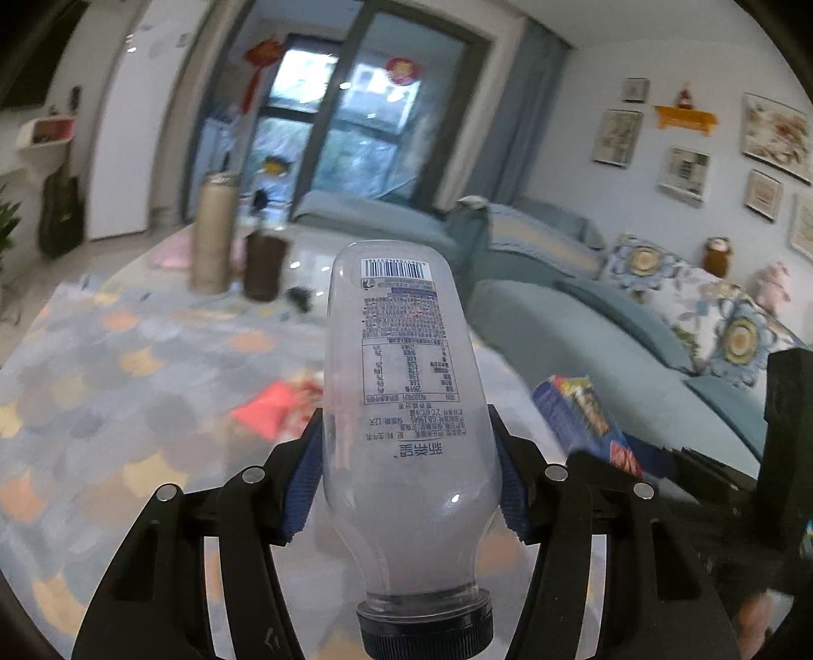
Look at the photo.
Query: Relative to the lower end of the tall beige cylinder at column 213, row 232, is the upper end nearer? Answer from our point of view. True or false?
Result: True.
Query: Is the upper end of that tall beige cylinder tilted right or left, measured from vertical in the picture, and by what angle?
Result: 6° right.
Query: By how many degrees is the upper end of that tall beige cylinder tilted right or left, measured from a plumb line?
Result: 1° left.
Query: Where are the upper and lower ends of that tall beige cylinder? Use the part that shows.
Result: column 222, row 172 and column 209, row 294
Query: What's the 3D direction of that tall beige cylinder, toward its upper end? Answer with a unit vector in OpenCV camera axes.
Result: x=0.31, y=-0.83, z=-0.46
